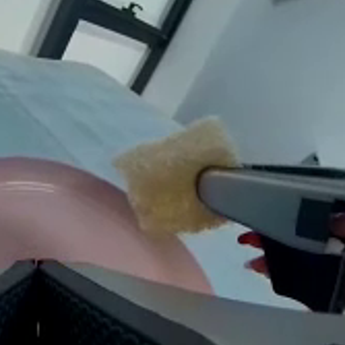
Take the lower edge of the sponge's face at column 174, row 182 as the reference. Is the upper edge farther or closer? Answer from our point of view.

closer

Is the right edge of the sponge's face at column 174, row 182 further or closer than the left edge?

closer

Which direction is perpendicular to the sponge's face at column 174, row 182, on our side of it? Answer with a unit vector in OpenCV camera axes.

[-0.23, 0.25, -0.94]

